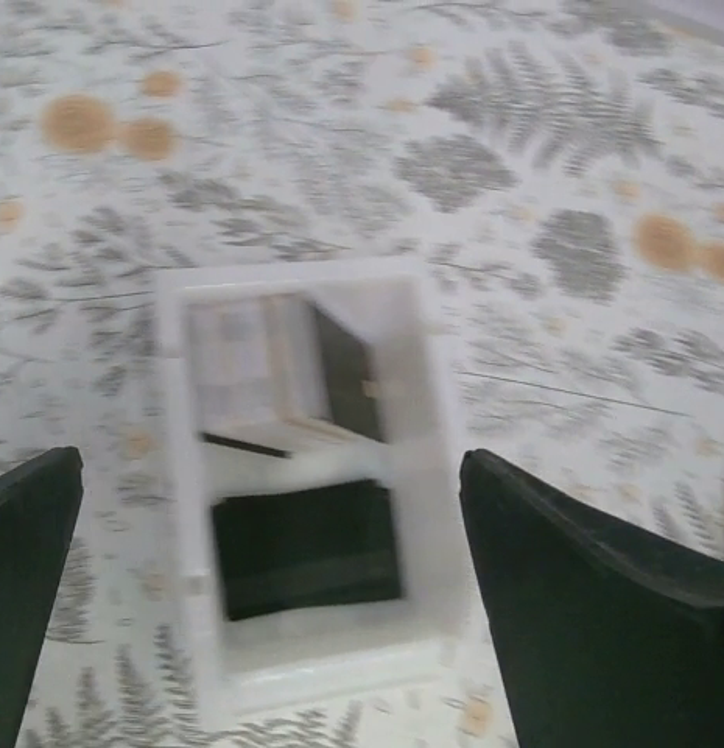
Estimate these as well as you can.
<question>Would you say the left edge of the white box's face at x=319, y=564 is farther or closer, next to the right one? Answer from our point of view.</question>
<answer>Closer</answer>
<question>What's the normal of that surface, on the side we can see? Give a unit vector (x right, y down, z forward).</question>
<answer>[0.26, -0.28, -0.93]</answer>
